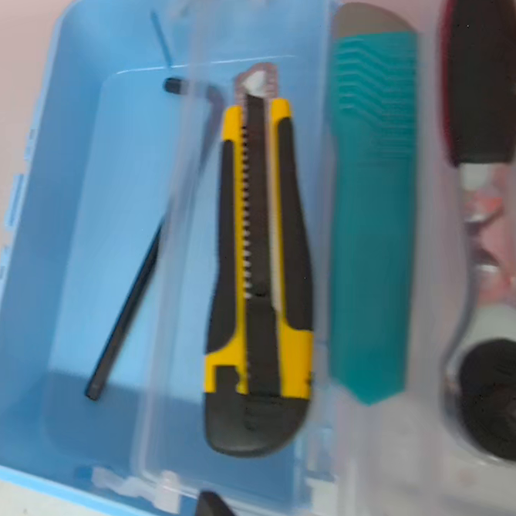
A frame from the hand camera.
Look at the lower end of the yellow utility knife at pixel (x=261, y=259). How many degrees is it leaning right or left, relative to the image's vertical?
0°

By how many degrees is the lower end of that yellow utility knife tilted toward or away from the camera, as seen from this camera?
23° toward

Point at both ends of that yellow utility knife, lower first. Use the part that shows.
(x=262, y=462) and (x=260, y=63)

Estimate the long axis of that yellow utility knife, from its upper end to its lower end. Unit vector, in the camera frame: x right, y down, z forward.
[-0.01, 0.94, -0.35]

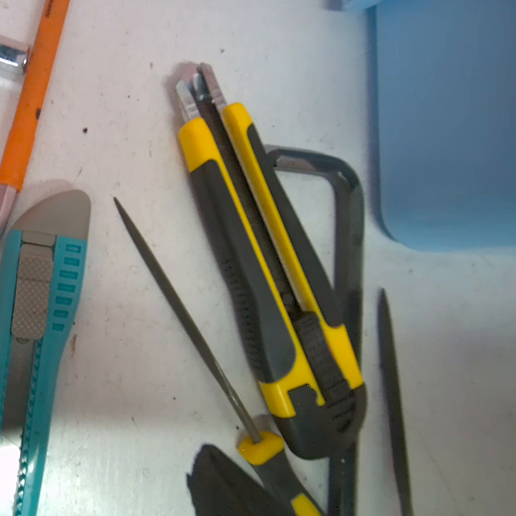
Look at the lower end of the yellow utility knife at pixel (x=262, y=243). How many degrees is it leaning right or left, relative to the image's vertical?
21° right

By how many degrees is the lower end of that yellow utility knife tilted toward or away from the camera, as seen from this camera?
4° away

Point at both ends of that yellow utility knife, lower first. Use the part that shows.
(x=346, y=457) and (x=190, y=60)

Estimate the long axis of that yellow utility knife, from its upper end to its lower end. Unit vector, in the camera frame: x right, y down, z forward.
[0.33, 0.94, 0.08]

